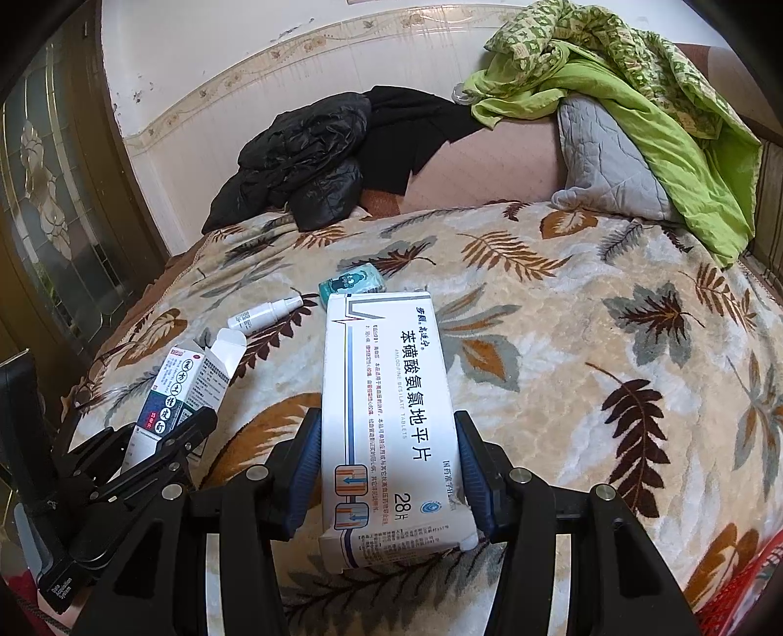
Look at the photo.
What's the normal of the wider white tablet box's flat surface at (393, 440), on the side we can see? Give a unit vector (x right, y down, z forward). (0.01, -0.63, -0.78)
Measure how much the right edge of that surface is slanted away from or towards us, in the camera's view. 1° away from us.
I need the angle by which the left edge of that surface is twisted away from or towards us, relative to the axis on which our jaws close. 1° away from us.
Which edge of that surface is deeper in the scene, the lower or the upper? The upper edge.
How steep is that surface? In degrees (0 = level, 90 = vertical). 18°.
